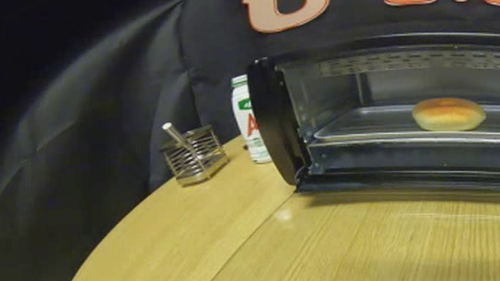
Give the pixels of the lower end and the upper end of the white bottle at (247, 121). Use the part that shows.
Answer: (261, 165) and (236, 77)
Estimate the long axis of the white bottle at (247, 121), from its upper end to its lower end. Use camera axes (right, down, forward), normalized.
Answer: (0.31, 0.88, 0.35)
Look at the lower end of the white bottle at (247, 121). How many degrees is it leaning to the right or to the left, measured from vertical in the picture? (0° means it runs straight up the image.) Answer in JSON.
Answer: {"direction": "right", "degrees": 16}
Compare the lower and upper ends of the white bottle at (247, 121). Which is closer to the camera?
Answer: The upper end.
